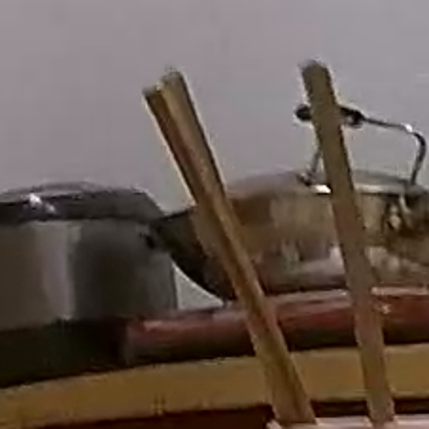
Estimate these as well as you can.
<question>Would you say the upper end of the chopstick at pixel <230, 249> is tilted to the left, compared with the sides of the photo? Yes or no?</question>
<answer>yes</answer>
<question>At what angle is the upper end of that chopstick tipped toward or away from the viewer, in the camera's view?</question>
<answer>toward by 3°</answer>
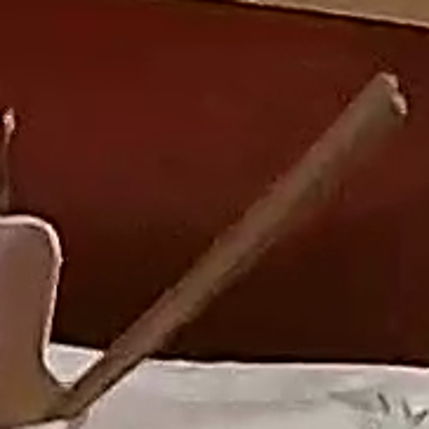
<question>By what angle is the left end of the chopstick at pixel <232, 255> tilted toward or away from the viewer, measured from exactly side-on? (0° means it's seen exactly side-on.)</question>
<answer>away by 18°</answer>
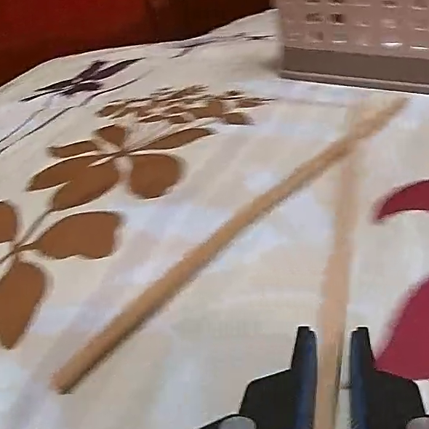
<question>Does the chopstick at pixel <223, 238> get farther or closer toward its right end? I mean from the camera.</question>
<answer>farther</answer>
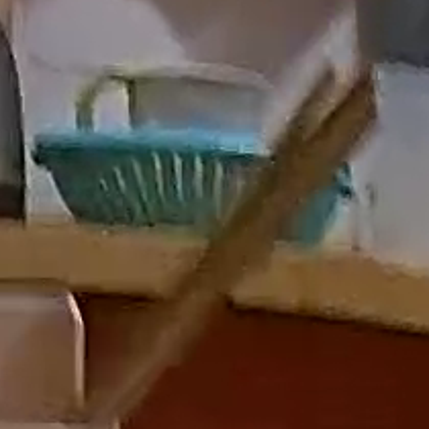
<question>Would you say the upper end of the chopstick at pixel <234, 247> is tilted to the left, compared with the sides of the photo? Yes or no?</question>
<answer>no</answer>
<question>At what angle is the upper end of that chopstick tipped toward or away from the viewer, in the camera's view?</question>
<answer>toward by 3°</answer>
